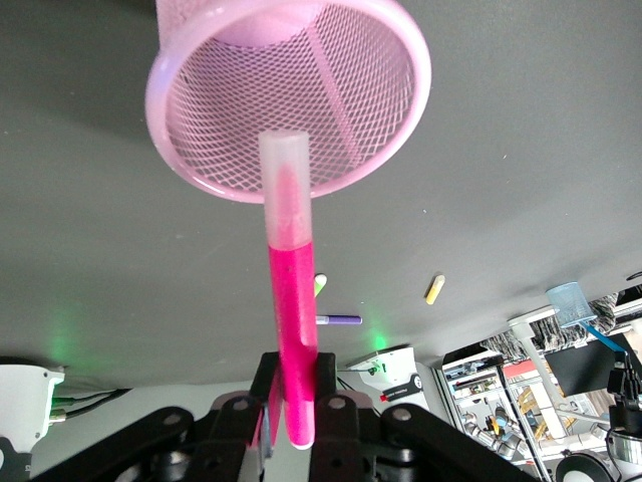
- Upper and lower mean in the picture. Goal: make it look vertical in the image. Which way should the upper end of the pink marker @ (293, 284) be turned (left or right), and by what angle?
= Turn it right by 3°.
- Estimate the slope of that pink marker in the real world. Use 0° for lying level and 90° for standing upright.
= 39°.
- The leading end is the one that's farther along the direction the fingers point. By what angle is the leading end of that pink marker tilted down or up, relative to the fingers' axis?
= Down by 72°.
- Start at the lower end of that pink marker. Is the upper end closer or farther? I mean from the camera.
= Closer.
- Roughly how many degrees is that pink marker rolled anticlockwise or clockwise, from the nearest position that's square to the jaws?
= 0°.
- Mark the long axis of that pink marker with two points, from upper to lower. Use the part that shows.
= (284, 131) and (302, 448)
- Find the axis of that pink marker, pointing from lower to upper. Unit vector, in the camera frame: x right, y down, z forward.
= [-0.02, -0.92, -0.38]
